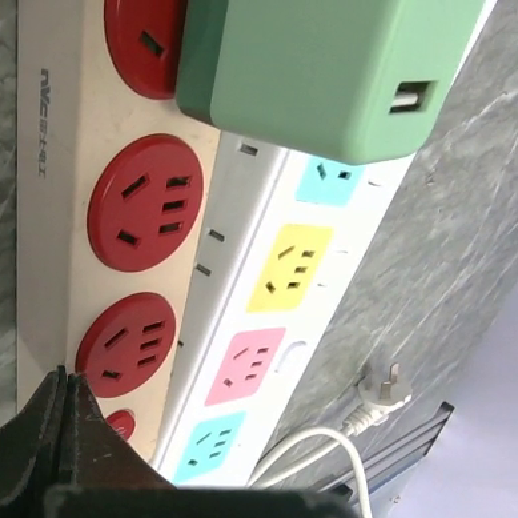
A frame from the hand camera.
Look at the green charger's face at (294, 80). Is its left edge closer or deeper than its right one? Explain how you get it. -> Normal (right, down, forward): (-0.64, 0.21, -0.74)
Result: deeper
